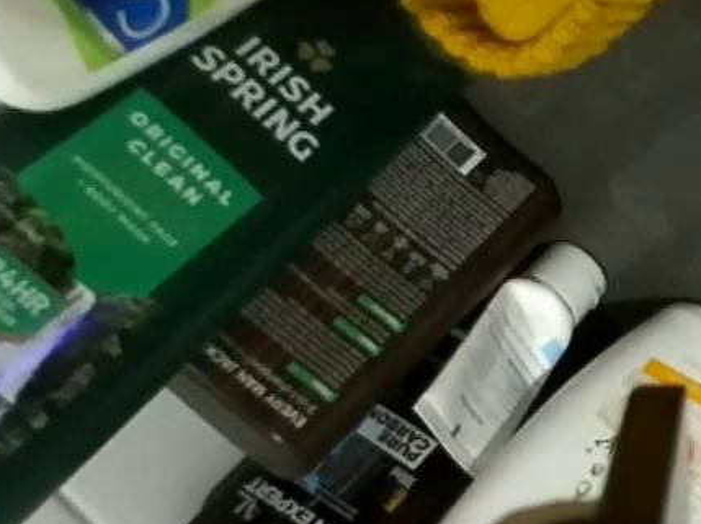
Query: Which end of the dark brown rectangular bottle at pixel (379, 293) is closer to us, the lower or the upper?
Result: lower
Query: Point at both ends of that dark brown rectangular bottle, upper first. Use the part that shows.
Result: (516, 153) and (232, 442)
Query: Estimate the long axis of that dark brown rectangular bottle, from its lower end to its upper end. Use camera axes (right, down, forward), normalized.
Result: (0.64, -0.66, 0.40)
